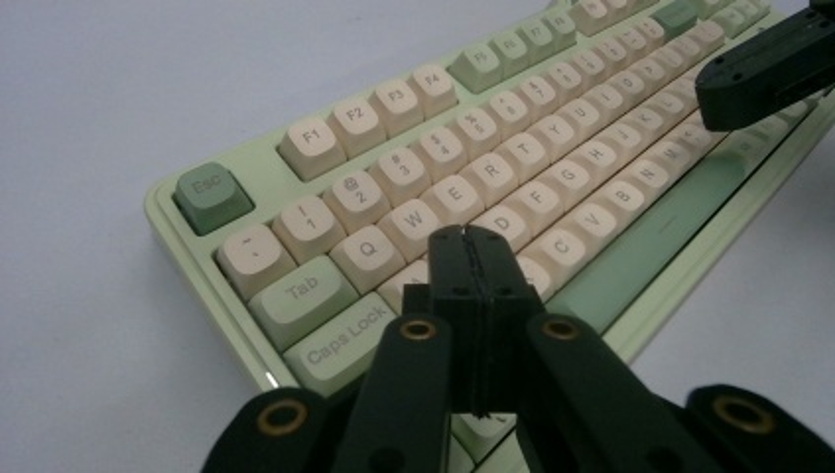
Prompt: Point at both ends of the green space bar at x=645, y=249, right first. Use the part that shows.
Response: x=736, y=160 and x=566, y=326

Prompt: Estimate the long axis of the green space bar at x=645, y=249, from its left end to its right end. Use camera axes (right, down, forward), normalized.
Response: x=0.76, y=-0.50, z=0.42

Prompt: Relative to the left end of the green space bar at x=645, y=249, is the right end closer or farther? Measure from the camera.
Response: farther

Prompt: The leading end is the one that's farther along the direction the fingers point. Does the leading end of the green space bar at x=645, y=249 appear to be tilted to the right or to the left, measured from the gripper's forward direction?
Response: right

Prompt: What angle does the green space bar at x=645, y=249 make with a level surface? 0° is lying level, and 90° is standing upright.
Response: 1°

